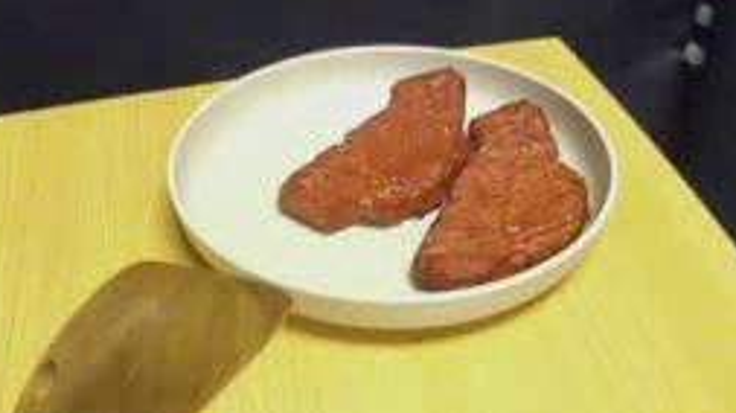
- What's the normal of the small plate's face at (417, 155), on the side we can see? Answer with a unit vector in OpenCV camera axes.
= (-0.08, -0.76, -0.64)
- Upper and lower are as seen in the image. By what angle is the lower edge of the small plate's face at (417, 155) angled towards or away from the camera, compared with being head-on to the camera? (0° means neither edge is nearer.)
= towards the camera by 53 degrees
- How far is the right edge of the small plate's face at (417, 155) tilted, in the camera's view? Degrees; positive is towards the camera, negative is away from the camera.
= 5
